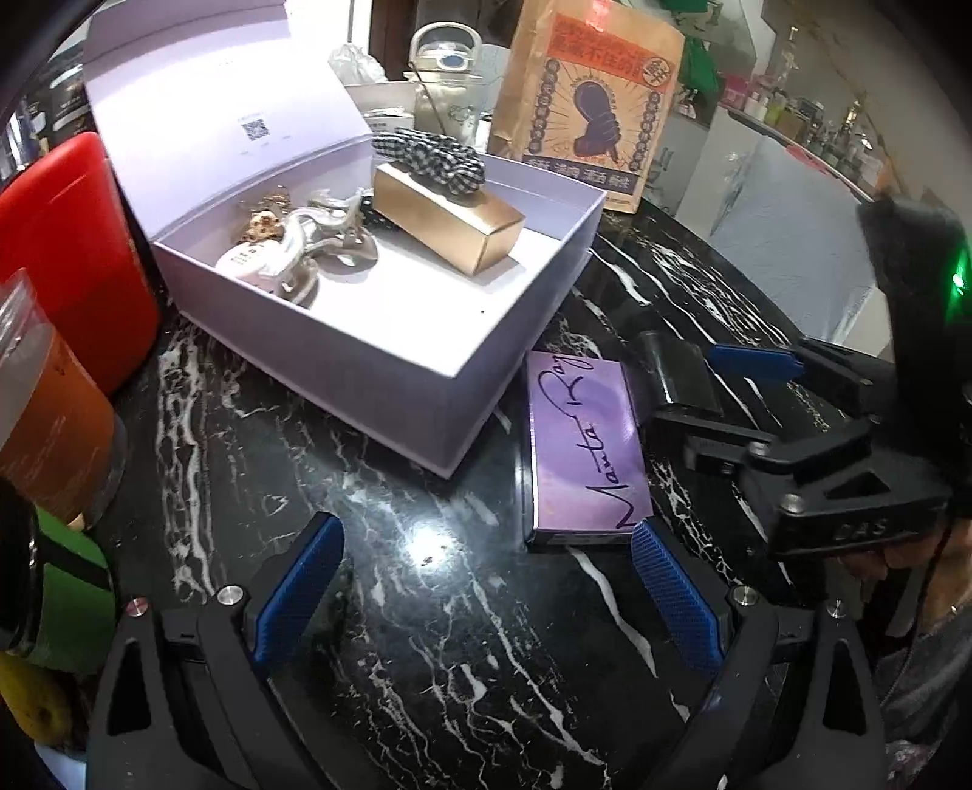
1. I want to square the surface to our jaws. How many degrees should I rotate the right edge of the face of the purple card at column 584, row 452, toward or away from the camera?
turn it 7 deg toward the camera
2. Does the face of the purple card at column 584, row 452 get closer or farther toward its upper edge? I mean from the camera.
farther
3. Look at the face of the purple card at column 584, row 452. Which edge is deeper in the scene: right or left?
the right edge
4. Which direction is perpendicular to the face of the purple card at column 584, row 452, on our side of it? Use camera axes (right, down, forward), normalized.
[0.14, -0.61, -0.78]
